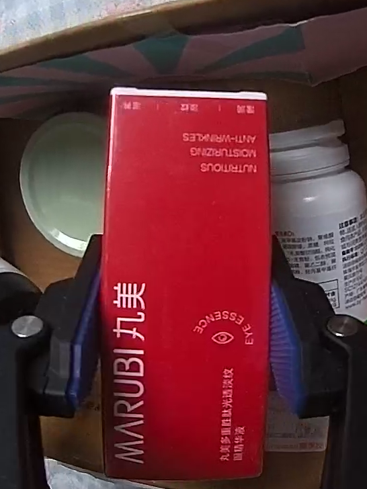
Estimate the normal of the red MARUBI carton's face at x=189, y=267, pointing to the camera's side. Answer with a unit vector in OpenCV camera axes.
[0.04, 0.02, -1.00]

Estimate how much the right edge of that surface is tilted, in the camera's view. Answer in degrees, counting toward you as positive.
-3

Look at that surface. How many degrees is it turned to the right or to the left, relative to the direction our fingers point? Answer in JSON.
{"direction": "right", "degrees": 2}

